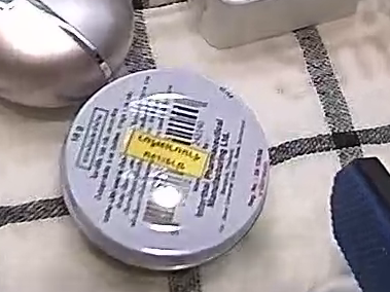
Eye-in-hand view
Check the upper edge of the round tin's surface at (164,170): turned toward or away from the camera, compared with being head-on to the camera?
Away from the camera.
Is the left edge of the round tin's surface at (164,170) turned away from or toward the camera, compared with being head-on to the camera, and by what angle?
Toward the camera by 6°.
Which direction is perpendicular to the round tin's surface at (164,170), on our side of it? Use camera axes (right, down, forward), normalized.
x=0.14, y=-0.39, z=-0.91
